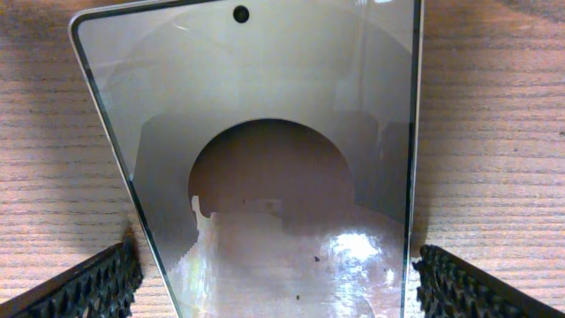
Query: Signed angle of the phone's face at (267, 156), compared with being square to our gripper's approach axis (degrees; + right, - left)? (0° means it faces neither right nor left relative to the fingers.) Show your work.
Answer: Normal (right, down, forward): (0.02, 0.38, -0.92)
Fingers: (0.01, -0.44, 0.90)
Result: 2
